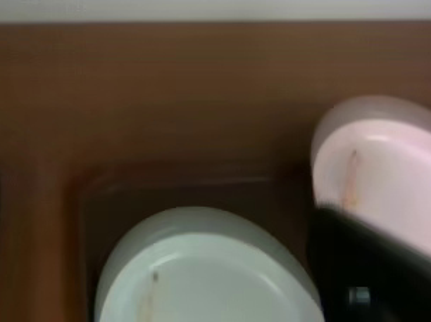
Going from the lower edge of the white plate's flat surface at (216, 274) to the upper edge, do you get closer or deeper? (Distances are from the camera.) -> deeper
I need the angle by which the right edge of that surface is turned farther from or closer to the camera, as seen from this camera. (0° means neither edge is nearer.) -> farther by 15 degrees
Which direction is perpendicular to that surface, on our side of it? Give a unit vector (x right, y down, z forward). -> [0.24, -0.50, -0.83]
